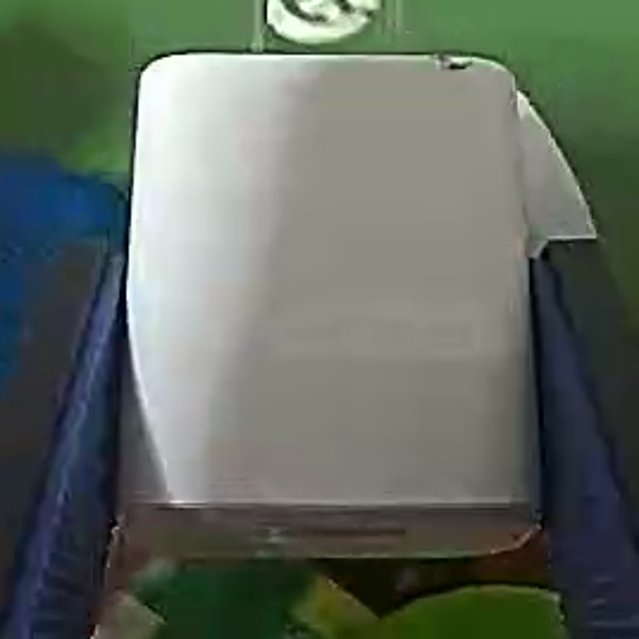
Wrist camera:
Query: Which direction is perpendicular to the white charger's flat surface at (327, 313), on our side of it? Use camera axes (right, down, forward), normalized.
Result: x=-0.03, y=-0.28, z=-0.96
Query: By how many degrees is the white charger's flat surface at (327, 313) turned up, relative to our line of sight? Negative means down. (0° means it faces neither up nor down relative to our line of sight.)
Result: 17
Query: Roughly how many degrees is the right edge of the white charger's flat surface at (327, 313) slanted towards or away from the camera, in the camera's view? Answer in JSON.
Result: {"direction": "towards", "degrees": 1}
